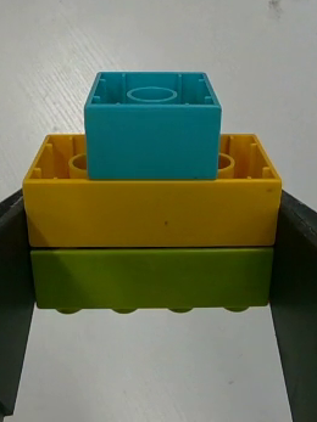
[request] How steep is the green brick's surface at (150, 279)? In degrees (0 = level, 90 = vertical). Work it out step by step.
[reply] Normal (right, down, forward): (0.04, 0.54, -0.84)
Up: (0.22, -0.24, -0.95)
Result: 48 degrees
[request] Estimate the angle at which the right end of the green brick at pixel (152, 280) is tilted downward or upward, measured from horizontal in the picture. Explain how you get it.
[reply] Ends: right (274, 278); left (30, 280)
Result: 0 degrees
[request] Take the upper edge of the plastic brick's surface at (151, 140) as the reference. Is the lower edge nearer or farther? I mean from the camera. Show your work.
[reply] Normal (right, down, forward): (0.03, 0.53, -0.85)
Result: Farther
